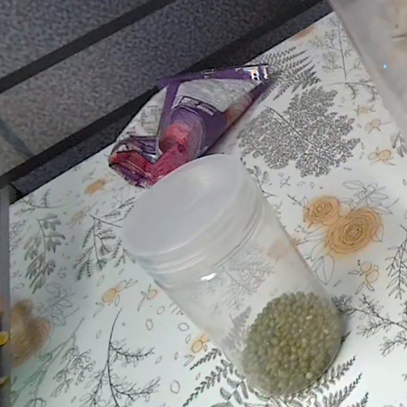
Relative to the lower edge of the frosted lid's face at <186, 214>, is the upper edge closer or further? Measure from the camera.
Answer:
further
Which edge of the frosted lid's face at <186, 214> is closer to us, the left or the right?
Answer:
the right edge
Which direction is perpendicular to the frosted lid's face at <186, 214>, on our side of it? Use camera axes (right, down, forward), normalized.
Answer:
x=-0.50, y=-0.67, z=-0.54
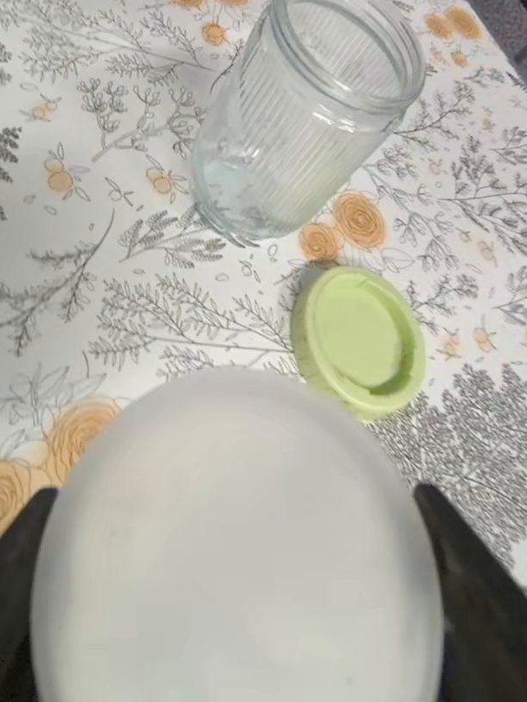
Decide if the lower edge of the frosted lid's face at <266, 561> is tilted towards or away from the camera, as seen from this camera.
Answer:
towards the camera
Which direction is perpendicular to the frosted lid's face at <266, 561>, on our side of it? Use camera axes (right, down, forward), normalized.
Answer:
x=0.12, y=-0.41, z=-0.91
